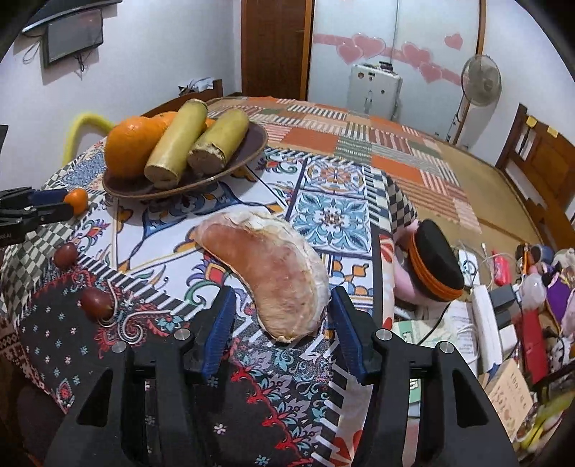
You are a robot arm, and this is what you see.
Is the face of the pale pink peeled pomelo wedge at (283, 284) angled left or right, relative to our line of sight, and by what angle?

18 deg left

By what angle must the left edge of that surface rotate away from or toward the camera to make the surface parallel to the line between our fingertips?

turn it 18 deg toward the camera

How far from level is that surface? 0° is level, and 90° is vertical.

26 deg

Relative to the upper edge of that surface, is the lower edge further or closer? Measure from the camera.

closer

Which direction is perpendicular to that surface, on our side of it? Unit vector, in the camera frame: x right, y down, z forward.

[-0.28, -0.41, -0.87]

